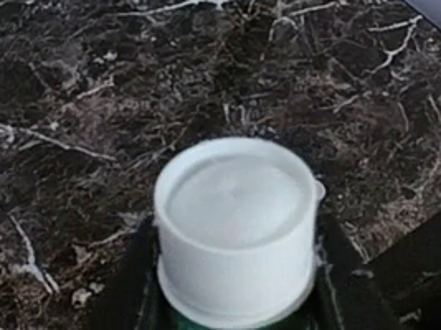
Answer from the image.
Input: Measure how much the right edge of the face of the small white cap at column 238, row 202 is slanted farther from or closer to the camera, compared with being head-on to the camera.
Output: 2° closer.
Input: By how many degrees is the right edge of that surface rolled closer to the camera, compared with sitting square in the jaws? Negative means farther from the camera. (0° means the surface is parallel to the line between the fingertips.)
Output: 1
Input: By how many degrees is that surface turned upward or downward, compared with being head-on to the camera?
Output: 26° up.
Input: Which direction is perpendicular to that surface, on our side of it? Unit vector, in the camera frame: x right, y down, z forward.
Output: (-0.05, -0.49, -0.87)
